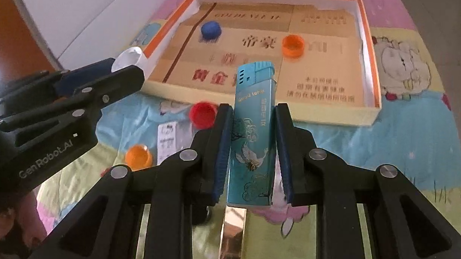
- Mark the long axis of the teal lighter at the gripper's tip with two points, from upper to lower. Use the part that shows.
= [256, 61] and [250, 207]
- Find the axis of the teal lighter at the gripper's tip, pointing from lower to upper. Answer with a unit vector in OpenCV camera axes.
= (0.08, -0.96, 0.27)
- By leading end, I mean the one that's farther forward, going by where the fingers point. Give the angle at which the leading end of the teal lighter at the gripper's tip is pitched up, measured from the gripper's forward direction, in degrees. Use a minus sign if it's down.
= 39
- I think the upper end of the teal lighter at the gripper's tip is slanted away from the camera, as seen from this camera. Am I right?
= yes
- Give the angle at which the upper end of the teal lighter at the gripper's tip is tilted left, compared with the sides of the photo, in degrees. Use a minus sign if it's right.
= -2
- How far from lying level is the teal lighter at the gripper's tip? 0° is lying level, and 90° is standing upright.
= 12°
